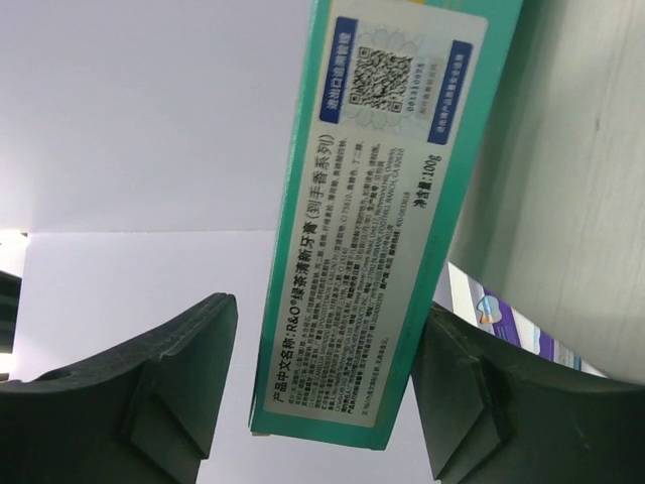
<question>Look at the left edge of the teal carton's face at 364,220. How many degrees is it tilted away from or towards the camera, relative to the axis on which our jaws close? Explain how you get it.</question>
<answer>Normal (right, down, forward): (0.02, 0.33, -0.95)
Line between the fingertips: (1.00, 0.00, 0.01)
Result: 0°</answer>
